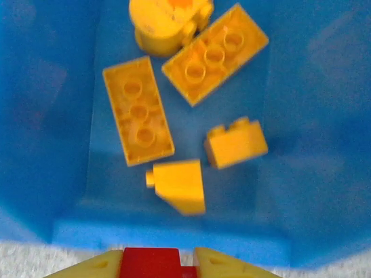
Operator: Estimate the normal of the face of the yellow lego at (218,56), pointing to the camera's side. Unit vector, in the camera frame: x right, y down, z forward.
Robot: x=0.12, y=0.00, z=-0.99
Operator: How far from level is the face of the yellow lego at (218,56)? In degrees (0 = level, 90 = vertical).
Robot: 5°.
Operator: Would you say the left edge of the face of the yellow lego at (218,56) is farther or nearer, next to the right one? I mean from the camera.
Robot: Nearer.
